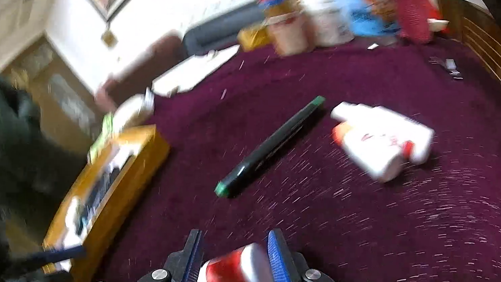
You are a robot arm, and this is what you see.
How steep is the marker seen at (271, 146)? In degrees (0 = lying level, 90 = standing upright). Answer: 2 degrees
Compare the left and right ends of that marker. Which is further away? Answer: Right
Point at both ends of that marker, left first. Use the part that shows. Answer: (218, 197) and (323, 96)
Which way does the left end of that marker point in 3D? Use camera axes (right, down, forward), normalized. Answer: x=-0.71, y=0.66, z=-0.24
